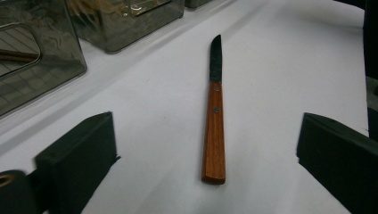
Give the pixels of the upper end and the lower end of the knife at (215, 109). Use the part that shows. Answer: (215, 35) and (214, 184)
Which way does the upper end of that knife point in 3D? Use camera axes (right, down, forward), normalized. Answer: x=0.10, y=-0.72, z=0.69
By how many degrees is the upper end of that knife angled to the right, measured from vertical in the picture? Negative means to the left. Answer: 1
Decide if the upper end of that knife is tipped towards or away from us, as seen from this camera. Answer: away
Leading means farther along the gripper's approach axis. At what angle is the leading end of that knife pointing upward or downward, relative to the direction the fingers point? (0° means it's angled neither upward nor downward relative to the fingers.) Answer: 29 degrees up
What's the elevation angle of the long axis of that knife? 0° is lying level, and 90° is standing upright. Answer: 2 degrees
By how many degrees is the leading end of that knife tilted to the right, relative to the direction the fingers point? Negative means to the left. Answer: 7
